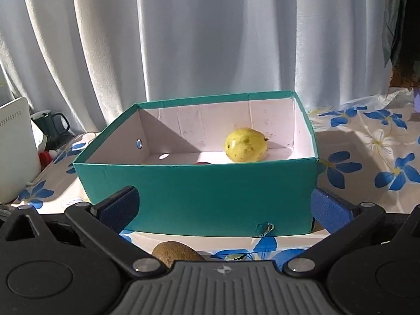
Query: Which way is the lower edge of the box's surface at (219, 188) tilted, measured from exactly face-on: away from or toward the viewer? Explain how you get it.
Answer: Normal (right, down, forward): [-0.17, 0.54, -0.82]
Result: away
